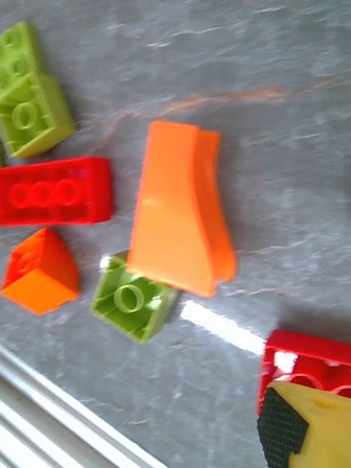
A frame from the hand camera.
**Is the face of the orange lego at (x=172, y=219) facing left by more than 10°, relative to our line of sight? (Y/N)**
Y

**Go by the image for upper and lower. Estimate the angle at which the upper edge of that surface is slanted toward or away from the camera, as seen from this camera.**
5° toward

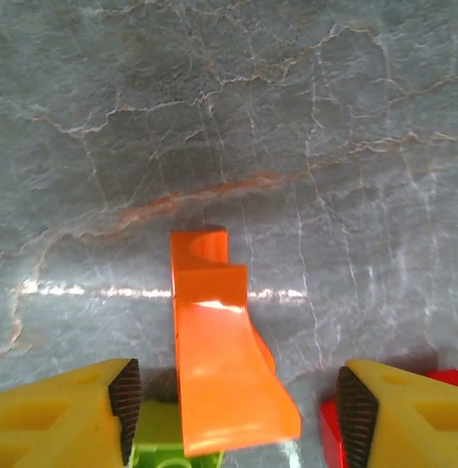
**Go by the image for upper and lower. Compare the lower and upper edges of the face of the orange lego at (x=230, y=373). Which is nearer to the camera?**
Upper

